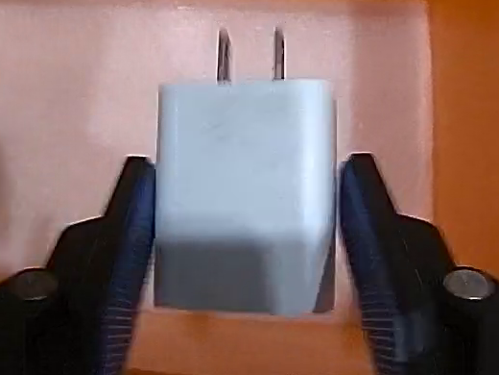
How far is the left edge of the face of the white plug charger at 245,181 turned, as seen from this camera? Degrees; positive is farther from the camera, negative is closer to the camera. 5
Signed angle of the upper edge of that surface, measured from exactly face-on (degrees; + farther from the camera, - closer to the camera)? 3
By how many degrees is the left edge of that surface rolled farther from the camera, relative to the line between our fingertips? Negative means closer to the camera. 5
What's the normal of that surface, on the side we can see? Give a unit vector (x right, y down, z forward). (-0.08, -0.05, -1.00)
